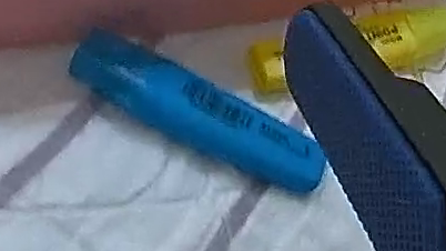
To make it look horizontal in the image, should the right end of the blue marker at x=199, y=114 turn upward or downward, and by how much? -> turn it upward by 29°
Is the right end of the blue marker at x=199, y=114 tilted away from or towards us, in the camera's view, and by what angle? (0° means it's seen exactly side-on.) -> away from us by 6°
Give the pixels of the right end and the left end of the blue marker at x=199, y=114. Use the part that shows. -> x=322, y=180 and x=78, y=44
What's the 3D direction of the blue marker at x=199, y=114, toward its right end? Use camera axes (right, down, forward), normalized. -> x=0.86, y=0.50, z=0.13
